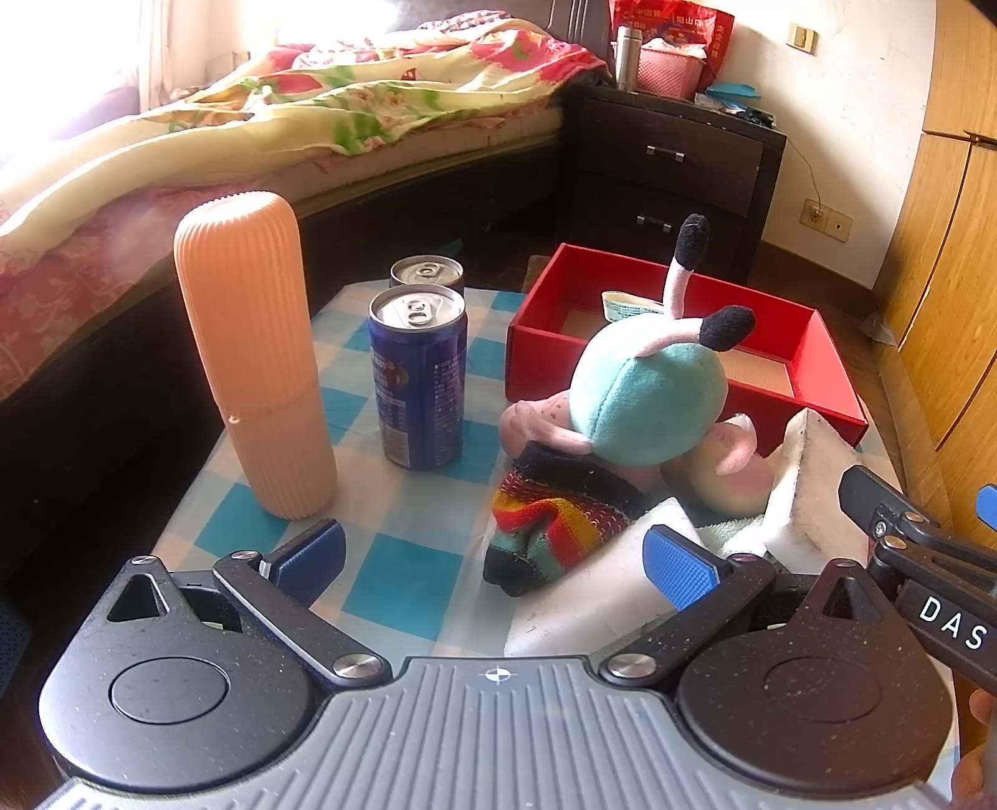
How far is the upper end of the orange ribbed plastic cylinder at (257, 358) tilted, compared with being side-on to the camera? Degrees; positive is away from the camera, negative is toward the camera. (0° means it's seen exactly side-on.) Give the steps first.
Ends: upper (230, 196); lower (303, 517)
Axis, lower to upper (right, down, forward): [0.11, -0.76, -0.64]
Result: -37
